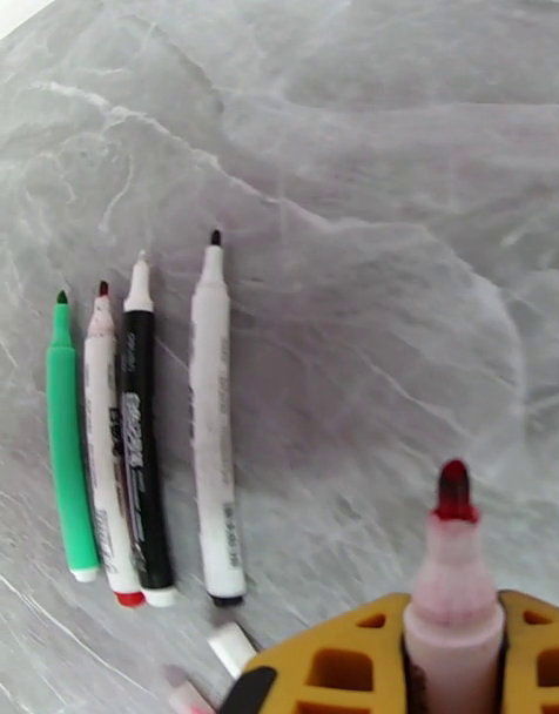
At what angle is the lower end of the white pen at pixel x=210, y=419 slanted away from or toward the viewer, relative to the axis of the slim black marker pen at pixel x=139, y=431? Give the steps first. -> Ends: lower x=231, y=606; upper x=215, y=230
Axis, upper to lower (right, down, forward): (0.02, 0.99, -0.17)
Other ends: lower x=163, y=606; upper x=144, y=253
Other axis, upper to lower: (0.03, 0.99, -0.15)
Result: toward the viewer by 1 degree
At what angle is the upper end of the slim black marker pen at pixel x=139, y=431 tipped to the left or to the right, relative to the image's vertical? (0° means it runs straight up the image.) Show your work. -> Ends: upper x=144, y=253; lower x=163, y=606
Result: to the left by 3 degrees
